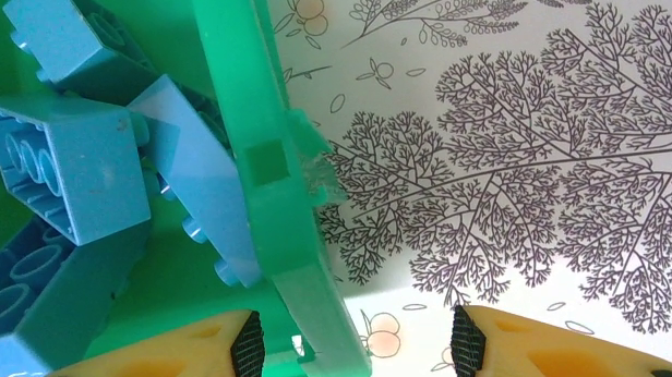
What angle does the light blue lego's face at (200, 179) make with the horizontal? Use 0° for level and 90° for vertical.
1 degree.

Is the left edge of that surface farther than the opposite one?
Yes.

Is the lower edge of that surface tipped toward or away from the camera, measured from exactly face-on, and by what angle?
Toward the camera by 3 degrees.

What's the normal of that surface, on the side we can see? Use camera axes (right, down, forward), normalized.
x=-0.12, y=-0.02, z=-0.99

